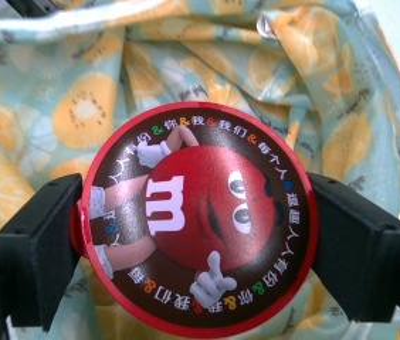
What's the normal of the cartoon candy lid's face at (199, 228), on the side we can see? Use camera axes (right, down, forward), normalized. [0.15, -0.20, -0.97]
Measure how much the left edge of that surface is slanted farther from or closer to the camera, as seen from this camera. 9° closer.
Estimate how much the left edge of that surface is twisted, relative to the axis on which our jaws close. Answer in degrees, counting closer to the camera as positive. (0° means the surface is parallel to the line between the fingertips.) 2
